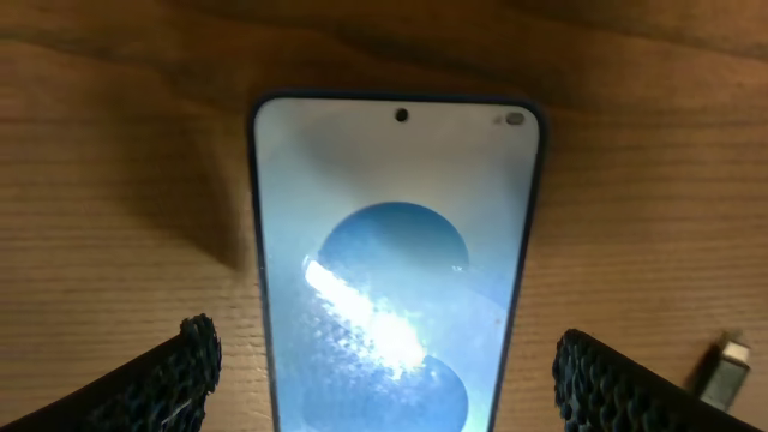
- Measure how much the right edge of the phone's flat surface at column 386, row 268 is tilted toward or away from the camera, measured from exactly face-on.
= 6° away
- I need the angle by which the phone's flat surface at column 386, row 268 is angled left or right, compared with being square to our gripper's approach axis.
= 5° right
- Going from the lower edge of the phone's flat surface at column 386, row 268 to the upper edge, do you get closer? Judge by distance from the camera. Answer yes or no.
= Yes
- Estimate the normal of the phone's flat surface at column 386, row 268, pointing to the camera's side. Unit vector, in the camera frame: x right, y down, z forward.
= [0.09, 0.36, -0.93]
